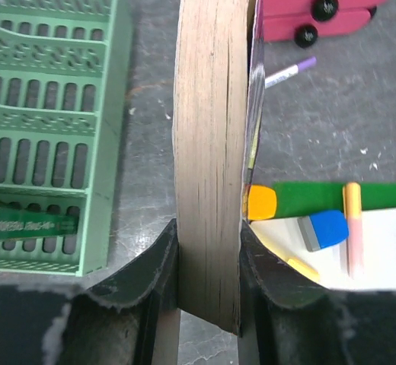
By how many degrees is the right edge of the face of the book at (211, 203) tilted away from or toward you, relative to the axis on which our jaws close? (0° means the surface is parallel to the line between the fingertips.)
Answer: toward by 17°
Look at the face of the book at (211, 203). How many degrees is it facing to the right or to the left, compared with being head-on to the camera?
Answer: left by 17°
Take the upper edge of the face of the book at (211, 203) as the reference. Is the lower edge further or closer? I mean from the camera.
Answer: further
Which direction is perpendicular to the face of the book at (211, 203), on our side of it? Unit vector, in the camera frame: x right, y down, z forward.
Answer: [-0.33, 0.17, -0.93]
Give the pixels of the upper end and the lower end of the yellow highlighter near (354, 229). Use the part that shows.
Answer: (352, 182) and (356, 278)
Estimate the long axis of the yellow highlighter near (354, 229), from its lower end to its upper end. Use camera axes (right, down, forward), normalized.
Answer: [0.03, -0.99, 0.15]
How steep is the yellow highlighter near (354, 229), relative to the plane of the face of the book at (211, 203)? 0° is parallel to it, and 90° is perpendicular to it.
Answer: 18°
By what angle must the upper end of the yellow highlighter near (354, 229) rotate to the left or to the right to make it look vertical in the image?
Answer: turn it right by 2°
